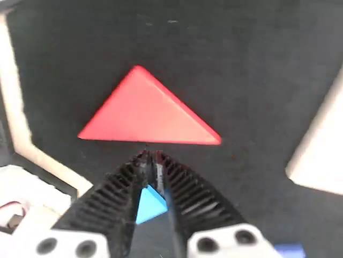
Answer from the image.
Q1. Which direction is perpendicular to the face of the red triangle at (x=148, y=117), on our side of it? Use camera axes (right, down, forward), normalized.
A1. x=-0.15, y=0.55, z=-0.82

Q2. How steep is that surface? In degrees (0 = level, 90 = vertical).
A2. 2 deg

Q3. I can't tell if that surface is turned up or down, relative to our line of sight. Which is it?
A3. Down

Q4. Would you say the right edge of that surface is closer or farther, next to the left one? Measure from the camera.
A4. Closer

